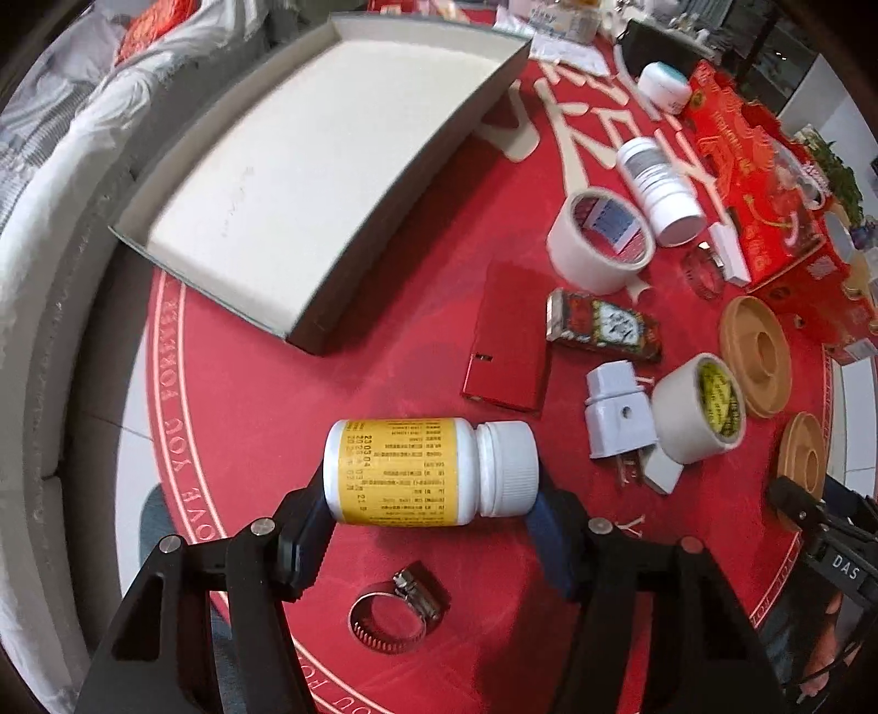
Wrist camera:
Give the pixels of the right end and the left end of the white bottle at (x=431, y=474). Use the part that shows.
(x=538, y=468) and (x=323, y=472)
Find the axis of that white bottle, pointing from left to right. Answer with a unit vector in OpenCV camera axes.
x=1.00, y=0.00, z=0.08
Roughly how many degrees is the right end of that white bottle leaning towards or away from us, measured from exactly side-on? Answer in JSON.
{"direction": "away", "degrees": 3}
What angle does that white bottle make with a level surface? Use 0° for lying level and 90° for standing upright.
3°
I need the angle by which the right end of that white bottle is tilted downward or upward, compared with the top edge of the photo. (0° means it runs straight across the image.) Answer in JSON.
{"direction": "up", "degrees": 1}
